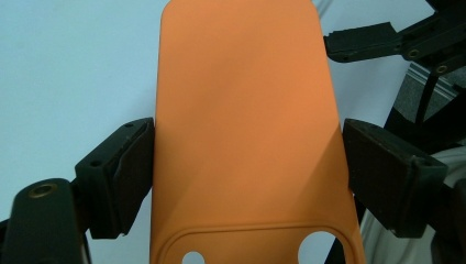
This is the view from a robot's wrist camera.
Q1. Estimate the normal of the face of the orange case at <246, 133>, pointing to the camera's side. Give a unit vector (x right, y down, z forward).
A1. x=0.00, y=-0.24, z=-0.97

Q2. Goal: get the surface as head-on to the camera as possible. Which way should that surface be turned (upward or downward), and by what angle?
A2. turn it 14 deg down

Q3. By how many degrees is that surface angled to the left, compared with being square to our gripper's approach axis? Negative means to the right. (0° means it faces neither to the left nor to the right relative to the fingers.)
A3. 0

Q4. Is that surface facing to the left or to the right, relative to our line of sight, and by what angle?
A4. 3 deg right

